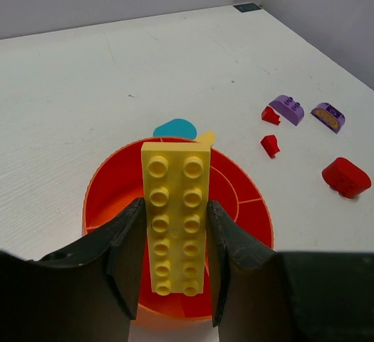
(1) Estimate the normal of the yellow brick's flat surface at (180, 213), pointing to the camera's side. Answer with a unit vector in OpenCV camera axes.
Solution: [0.01, 0.40, -0.92]
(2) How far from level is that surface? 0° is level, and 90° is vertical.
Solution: 62 deg
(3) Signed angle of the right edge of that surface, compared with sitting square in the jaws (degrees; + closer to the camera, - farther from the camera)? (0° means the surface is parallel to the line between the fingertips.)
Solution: -1
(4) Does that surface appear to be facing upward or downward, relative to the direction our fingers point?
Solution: Up
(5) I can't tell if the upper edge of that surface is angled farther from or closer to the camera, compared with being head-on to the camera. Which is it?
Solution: Closer
